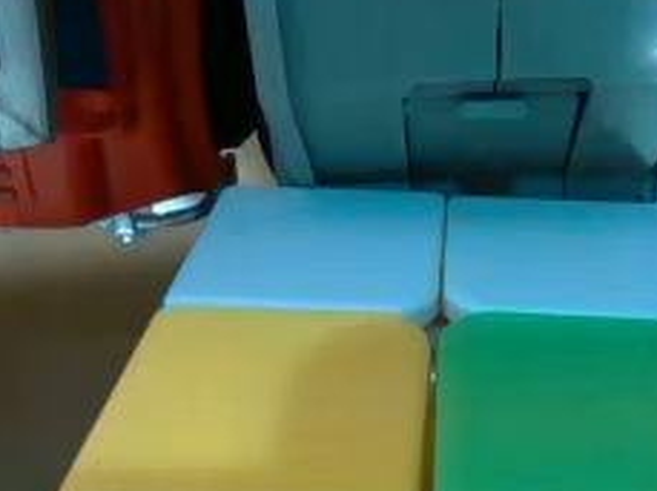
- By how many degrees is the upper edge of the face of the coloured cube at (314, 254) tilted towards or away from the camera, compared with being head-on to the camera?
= away from the camera by 57°
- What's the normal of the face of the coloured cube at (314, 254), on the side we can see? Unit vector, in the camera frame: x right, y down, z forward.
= x=-0.06, y=-0.84, z=-0.54
